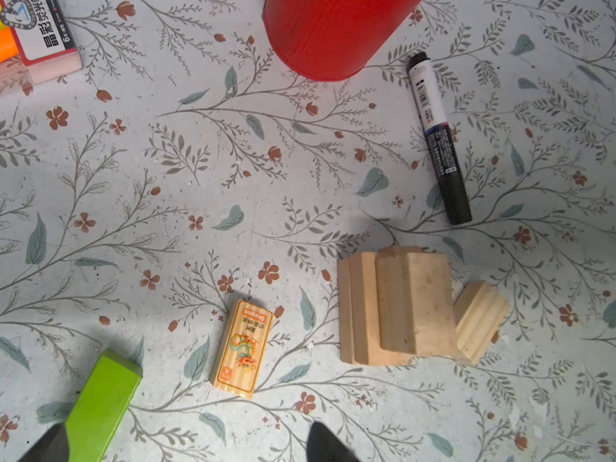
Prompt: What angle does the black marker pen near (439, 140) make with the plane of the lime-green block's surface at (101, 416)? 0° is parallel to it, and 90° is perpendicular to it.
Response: 0 degrees.

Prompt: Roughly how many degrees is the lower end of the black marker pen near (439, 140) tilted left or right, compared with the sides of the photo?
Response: 16 degrees right.

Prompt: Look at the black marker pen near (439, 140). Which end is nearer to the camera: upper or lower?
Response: The lower end.

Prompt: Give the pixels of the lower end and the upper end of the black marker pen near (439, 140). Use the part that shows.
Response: (462, 223) and (414, 54)

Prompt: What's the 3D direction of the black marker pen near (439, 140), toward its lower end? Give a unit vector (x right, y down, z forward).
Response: [0.24, 0.96, -0.11]

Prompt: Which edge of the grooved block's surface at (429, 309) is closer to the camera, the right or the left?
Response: The left edge.

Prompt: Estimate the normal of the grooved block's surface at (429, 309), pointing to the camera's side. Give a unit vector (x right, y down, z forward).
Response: [0.46, -0.24, -0.85]

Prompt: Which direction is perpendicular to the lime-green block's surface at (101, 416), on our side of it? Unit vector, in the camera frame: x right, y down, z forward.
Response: [0.49, -0.22, -0.84]

